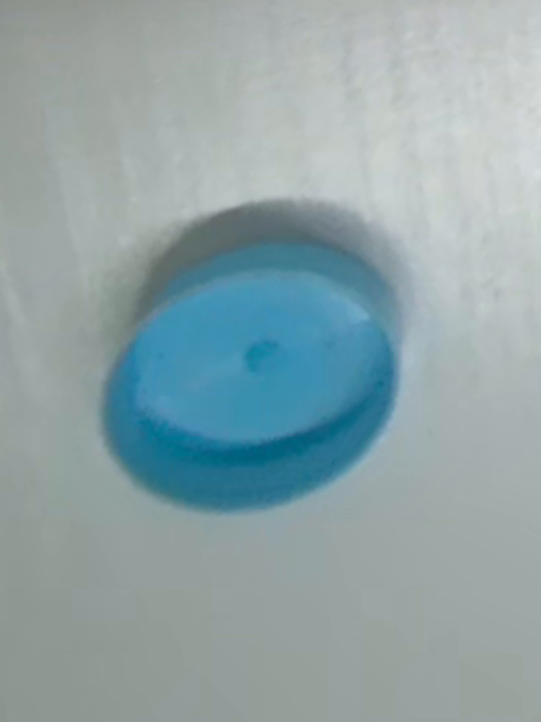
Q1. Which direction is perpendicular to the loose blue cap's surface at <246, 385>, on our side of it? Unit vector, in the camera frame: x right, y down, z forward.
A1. (-0.07, 0.54, -0.84)

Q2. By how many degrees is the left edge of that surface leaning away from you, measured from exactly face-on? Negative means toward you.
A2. 6

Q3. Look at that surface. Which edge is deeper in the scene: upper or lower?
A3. Lower

